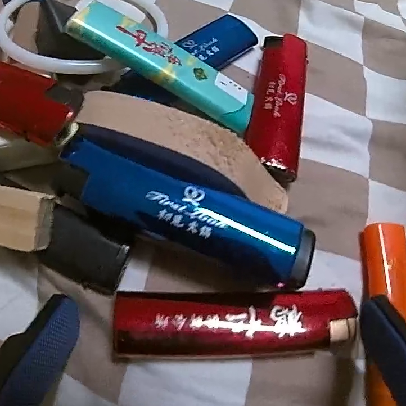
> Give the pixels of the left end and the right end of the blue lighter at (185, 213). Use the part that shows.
(59, 158) and (312, 265)
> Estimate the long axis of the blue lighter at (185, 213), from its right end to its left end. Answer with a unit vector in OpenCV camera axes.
[-0.92, -0.39, 0.01]
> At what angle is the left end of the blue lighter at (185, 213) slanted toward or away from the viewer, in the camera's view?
3° away.
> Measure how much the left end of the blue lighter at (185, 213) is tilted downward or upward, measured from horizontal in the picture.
23° up.
